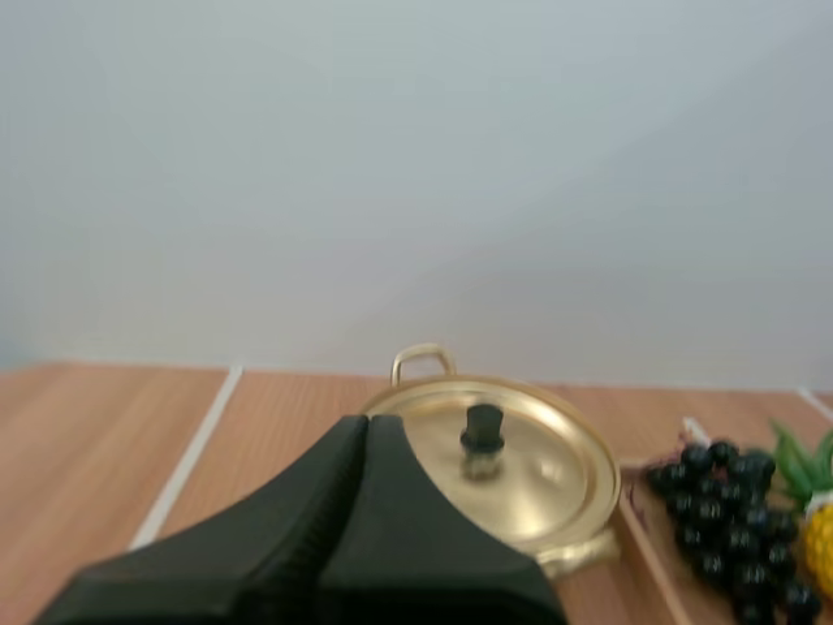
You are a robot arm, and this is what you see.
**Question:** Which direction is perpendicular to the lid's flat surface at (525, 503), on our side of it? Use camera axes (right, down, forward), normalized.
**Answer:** x=0.10, y=-0.91, z=-0.40

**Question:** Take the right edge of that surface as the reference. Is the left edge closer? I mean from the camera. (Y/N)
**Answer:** Y

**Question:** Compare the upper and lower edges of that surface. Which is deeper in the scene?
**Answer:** upper

